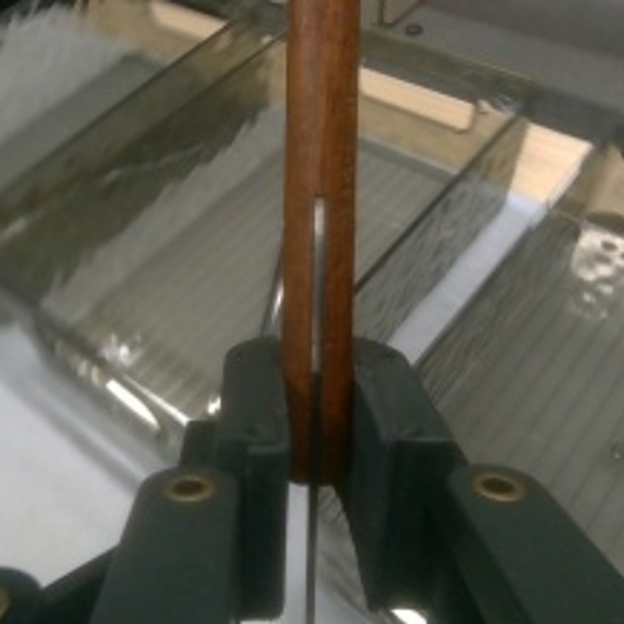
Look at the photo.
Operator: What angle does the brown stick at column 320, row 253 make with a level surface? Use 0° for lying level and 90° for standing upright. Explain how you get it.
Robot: Ends: lower column 315, row 482; upper column 325, row 0
Axis, upper to lower (right, down, forward): x=-0.02, y=1.00, z=0.03
Up: x=-0.02, y=-0.62, z=-0.79
Result: 40°
